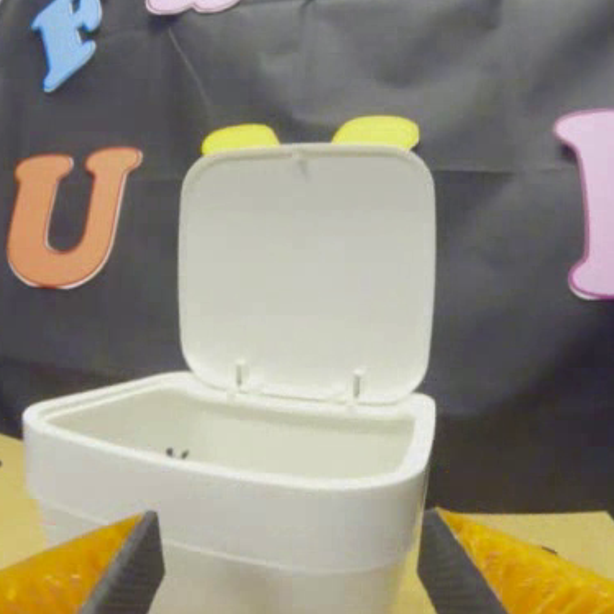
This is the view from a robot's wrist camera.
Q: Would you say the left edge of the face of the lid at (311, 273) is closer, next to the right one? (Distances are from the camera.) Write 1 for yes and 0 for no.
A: 0
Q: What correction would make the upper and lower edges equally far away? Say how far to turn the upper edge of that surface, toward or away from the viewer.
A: Turn it 3° away from the viewer.
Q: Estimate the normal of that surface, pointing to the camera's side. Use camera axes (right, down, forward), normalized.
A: x=-0.33, y=0.11, z=-0.94
